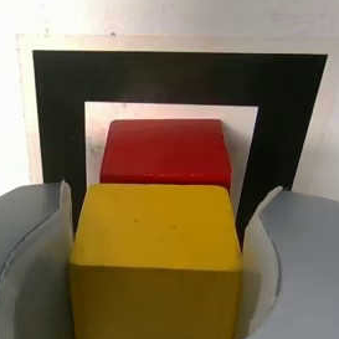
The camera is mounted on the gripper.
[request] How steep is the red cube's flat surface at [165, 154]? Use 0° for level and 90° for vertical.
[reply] 88°
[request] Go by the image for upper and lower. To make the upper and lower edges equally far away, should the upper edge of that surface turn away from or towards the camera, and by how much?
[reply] turn it towards the camera by 64°
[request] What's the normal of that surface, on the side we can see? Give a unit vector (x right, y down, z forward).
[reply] [0.05, -0.89, -0.46]
